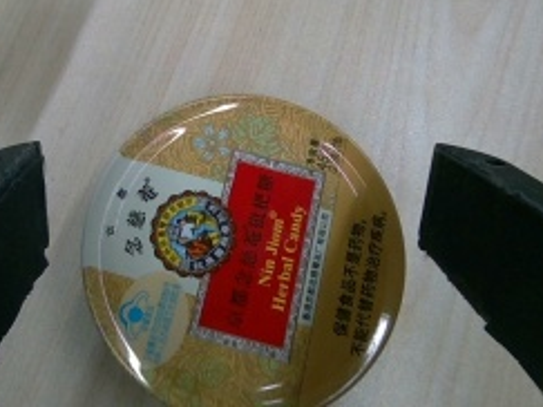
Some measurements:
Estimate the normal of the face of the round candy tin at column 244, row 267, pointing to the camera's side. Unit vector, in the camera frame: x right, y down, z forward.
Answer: (0.18, -0.13, -0.97)
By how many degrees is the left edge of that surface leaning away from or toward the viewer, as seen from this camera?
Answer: 8 degrees toward
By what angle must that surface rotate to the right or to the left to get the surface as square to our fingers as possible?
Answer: Turn it 2 degrees left
